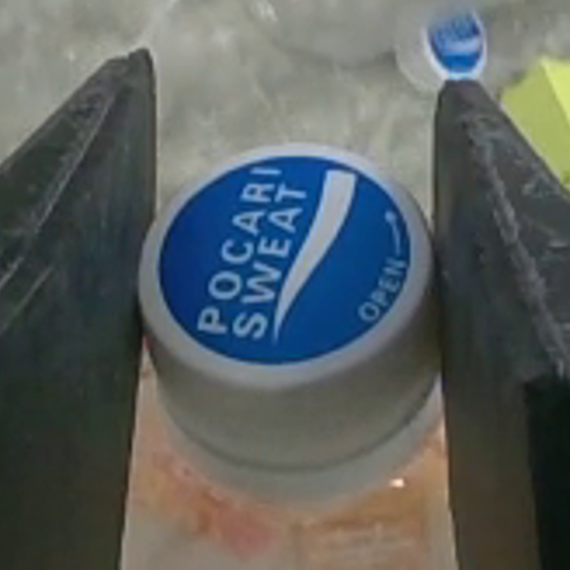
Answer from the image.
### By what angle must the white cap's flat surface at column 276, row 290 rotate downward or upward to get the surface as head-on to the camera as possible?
turn it down by 37 deg

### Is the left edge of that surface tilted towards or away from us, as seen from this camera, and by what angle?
away by 7 deg

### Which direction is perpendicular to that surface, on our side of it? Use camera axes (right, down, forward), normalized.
[-0.10, -0.61, -0.79]

